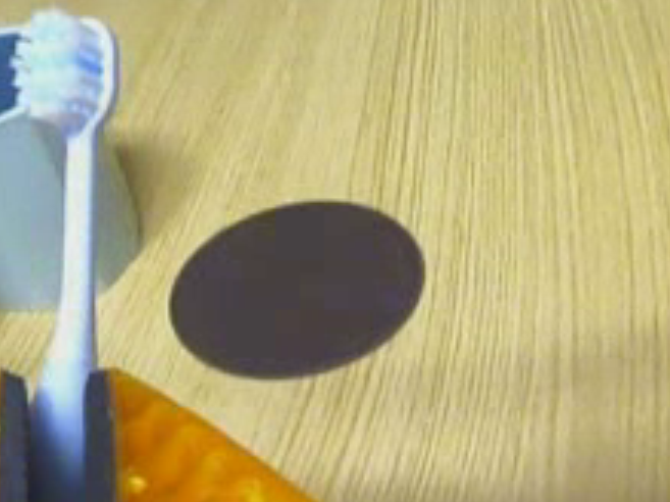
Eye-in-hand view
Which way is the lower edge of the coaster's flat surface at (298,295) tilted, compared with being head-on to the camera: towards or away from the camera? Towards the camera
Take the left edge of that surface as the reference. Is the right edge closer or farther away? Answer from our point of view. Closer
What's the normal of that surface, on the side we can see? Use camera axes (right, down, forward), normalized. [-0.14, -0.68, -0.72]
